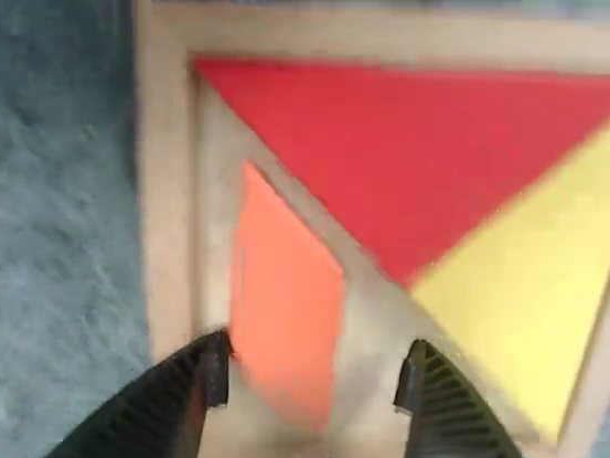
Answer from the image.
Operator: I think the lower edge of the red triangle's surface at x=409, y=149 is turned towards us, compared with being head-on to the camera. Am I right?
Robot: No.
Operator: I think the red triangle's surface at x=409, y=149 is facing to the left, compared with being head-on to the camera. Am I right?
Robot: No.
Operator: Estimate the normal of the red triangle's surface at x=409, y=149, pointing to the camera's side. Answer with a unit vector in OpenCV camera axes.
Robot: x=0.21, y=0.32, z=-0.93
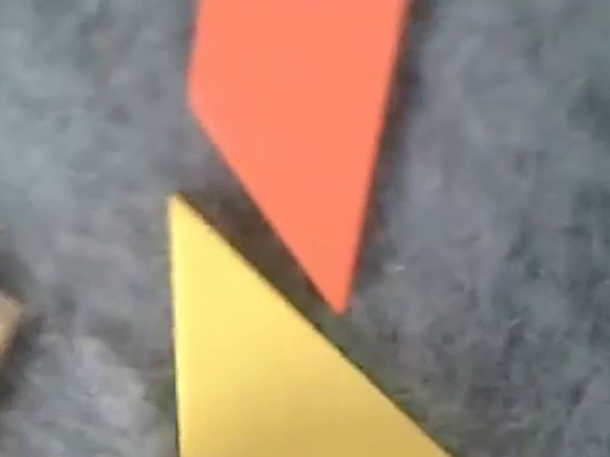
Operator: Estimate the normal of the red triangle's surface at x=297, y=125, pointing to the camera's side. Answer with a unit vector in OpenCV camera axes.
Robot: x=-0.20, y=0.20, z=-0.96
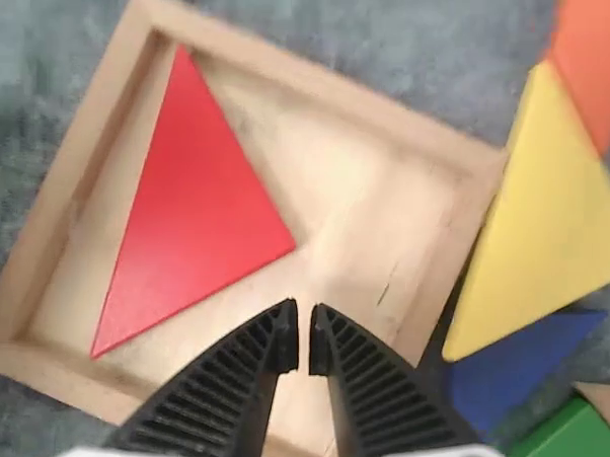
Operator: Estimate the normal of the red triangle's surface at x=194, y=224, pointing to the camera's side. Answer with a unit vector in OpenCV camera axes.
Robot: x=-0.05, y=-0.04, z=-1.00
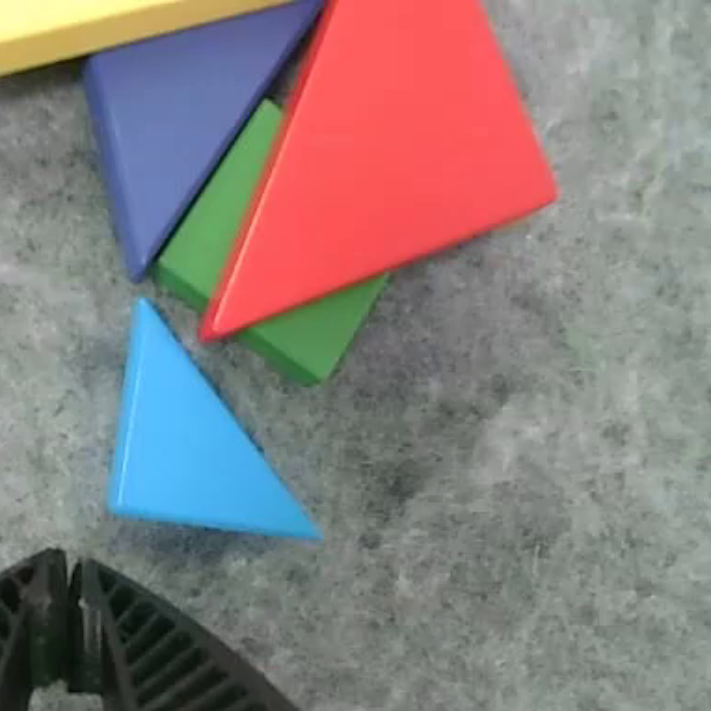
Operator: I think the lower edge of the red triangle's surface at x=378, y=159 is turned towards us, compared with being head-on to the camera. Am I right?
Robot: Yes.
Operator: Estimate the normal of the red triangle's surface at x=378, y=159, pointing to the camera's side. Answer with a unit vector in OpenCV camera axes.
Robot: x=0.46, y=-0.17, z=-0.87
